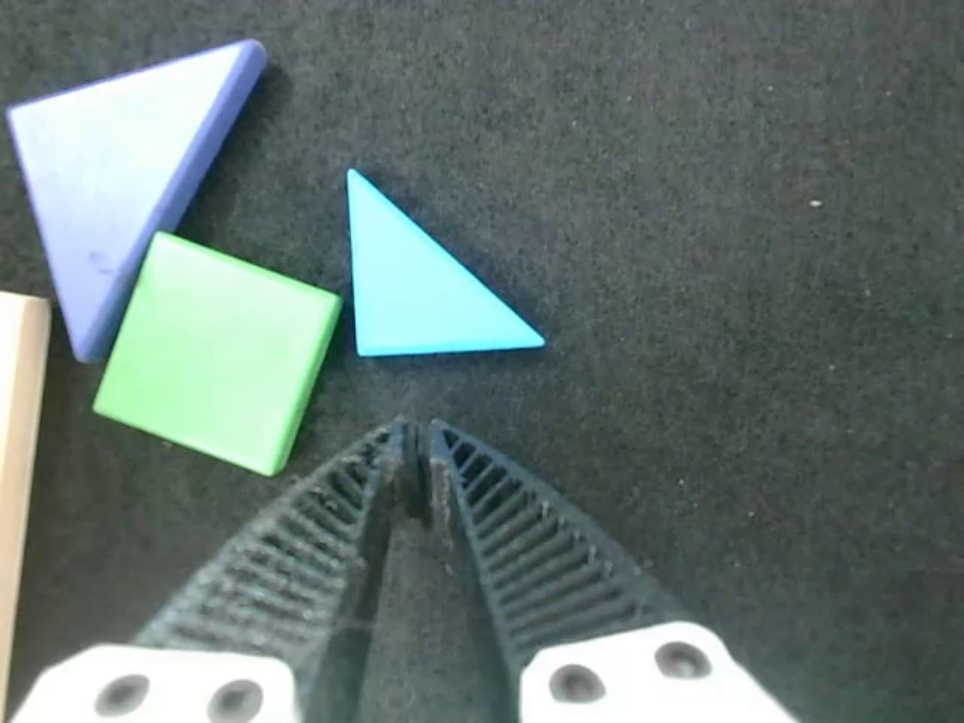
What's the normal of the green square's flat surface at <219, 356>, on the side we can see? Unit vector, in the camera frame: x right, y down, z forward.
(-0.02, 0.05, -1.00)
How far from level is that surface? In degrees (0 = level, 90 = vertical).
2°
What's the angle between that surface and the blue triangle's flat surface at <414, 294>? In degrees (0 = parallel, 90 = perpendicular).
1°
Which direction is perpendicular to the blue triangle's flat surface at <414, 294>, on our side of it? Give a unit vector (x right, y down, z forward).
(0.00, 0.04, -1.00)
